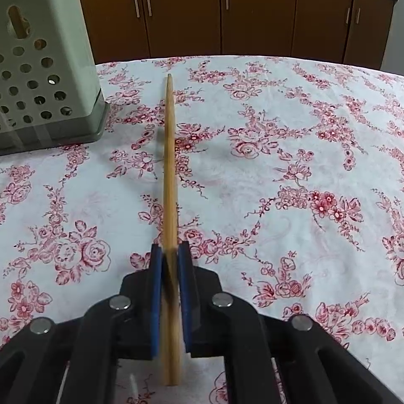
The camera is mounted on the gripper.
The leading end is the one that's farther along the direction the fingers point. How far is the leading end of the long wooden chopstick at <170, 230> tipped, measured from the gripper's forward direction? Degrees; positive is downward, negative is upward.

-35

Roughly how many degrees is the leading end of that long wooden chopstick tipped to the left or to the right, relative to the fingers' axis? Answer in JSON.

{"direction": "none", "degrees": 0}

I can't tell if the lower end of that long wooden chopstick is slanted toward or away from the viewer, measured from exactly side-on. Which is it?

Toward

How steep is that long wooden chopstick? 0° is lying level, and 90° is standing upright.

0°

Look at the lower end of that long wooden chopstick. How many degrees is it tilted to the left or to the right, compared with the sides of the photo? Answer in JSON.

{"direction": "right", "degrees": 1}

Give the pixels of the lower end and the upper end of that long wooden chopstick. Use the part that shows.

<172, 385> and <169, 74>

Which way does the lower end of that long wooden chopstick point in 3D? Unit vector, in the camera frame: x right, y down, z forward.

(0.08, 0.79, -0.60)

